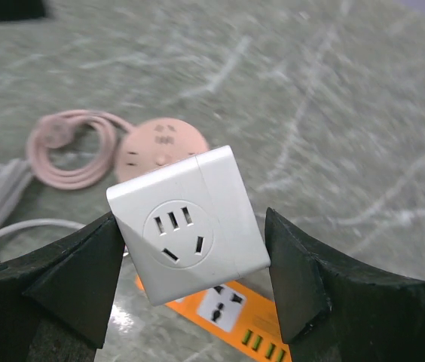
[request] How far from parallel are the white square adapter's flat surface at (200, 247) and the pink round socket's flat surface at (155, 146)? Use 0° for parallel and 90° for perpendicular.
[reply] 24 degrees
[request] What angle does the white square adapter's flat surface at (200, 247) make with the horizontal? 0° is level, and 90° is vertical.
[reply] 24 degrees
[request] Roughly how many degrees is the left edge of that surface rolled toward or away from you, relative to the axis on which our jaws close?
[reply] 1 degree toward
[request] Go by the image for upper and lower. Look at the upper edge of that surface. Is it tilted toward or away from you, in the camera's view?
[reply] Toward
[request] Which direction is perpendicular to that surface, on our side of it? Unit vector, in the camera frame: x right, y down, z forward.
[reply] (0.02, 0.08, -1.00)
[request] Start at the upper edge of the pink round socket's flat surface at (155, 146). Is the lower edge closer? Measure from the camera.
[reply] Yes
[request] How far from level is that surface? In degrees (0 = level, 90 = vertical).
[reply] 0 degrees
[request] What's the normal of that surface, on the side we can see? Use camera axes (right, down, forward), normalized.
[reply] (-0.02, -0.32, -0.95)
